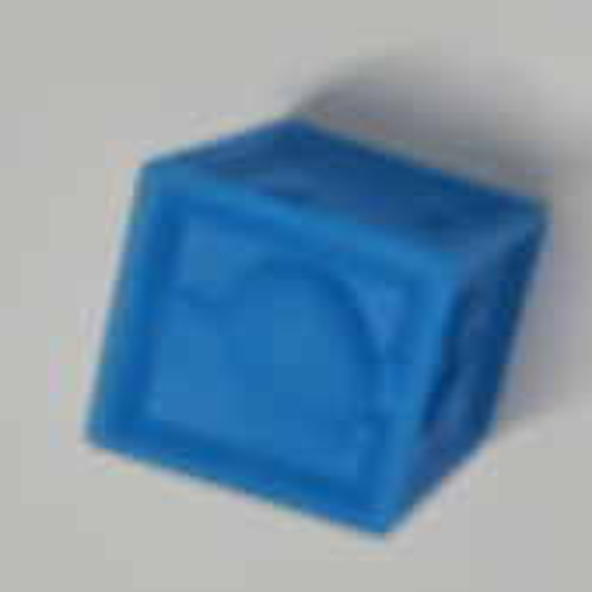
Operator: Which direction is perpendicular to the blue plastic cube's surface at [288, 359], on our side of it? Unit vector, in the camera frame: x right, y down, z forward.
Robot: (-0.39, 0.21, -0.90)
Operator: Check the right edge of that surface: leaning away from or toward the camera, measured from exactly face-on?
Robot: toward
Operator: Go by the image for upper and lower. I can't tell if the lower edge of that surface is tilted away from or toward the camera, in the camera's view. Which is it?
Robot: away
